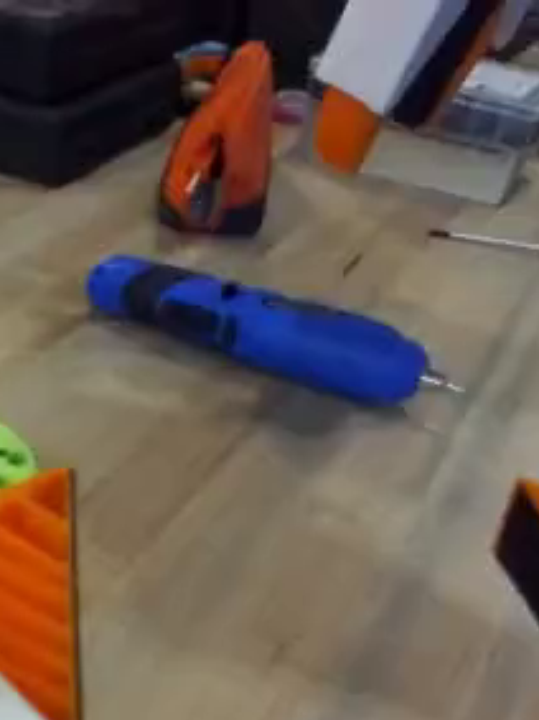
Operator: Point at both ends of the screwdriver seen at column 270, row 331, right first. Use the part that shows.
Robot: column 463, row 392 and column 90, row 275
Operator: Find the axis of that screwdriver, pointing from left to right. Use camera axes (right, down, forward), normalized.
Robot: (0.91, 0.31, -0.27)
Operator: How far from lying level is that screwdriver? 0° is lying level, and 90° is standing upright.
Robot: 1 degree
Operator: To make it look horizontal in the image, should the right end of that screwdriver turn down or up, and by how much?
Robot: Turn it up by 17 degrees
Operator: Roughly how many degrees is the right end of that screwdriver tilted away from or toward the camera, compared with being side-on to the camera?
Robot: Toward the camera by 17 degrees
